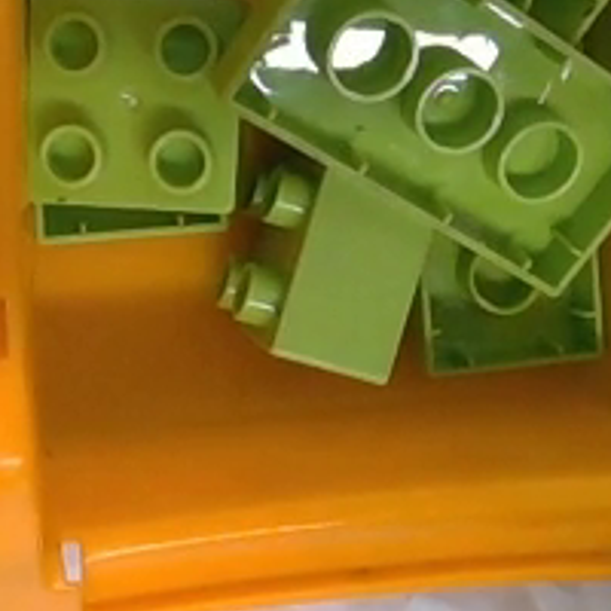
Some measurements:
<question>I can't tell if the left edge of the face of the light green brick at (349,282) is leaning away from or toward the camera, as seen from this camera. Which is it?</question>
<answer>Toward</answer>
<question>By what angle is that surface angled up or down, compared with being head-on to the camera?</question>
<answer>Down by 7 degrees</answer>
